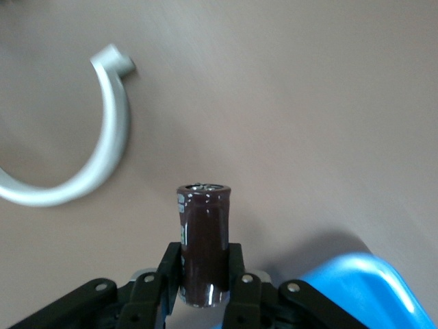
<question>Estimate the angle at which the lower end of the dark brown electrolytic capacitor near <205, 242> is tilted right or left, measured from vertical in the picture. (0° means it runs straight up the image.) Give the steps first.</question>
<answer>Ends: lower <207, 307>; upper <203, 183>
Result: right by 2 degrees</answer>
